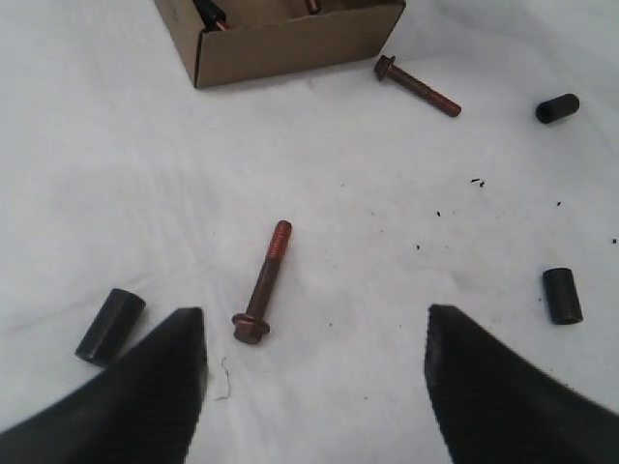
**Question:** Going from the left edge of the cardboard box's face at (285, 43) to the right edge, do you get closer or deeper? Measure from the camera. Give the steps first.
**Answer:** Normal (right, down, forward): x=0.43, y=0.87, z=-0.25
Result: Deeper.

